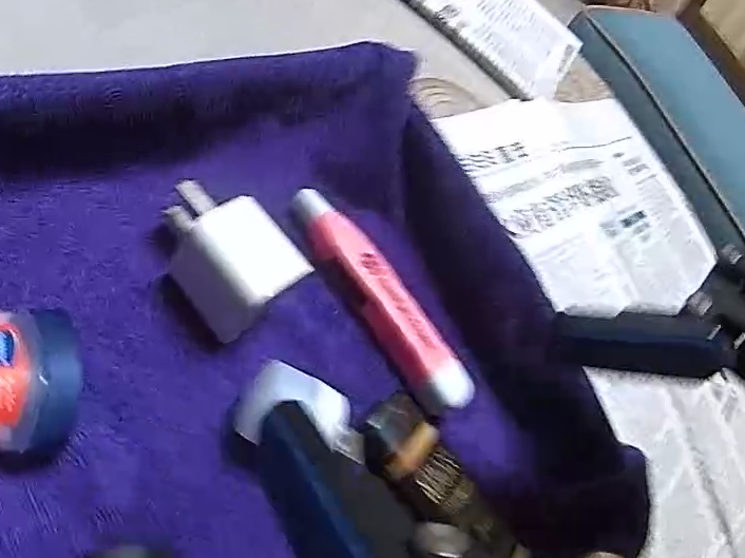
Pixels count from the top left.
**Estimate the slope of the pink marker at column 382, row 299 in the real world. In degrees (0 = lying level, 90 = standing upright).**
1 degree

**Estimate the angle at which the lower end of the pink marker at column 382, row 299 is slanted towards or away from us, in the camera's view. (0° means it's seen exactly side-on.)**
5 degrees towards us

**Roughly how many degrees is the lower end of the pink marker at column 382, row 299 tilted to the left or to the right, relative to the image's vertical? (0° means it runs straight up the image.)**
35 degrees to the right

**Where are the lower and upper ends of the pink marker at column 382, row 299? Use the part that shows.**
column 457, row 411 and column 300, row 190

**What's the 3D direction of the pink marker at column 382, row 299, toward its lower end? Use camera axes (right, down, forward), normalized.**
(0.60, 0.79, -0.11)

